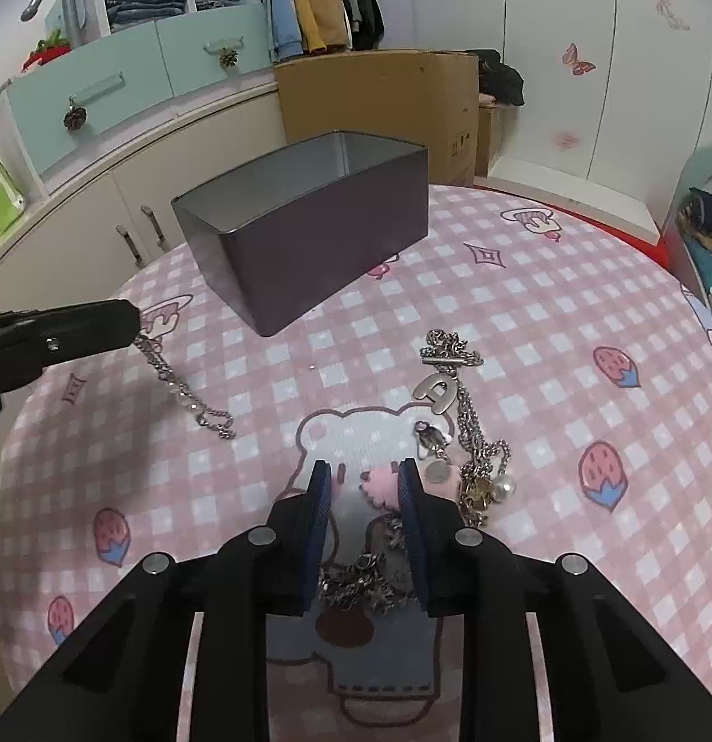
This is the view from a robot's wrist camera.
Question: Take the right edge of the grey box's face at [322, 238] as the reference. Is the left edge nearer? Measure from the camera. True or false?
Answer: true

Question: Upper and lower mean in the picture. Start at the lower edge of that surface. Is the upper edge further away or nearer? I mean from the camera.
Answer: nearer

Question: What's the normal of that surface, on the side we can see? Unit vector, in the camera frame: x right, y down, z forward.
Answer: (0.66, 0.55, -0.51)

